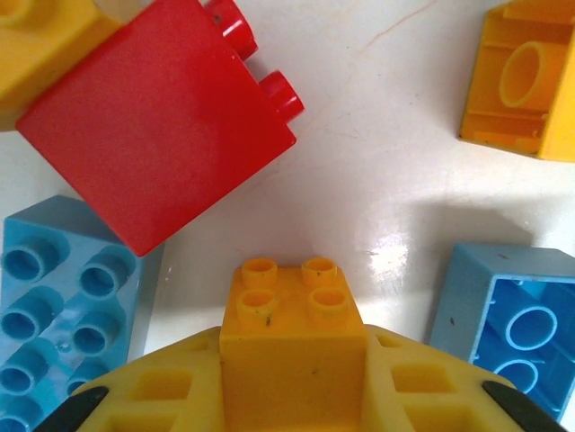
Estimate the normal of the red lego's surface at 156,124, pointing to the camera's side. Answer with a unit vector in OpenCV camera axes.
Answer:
[0.05, 0.34, -0.94]
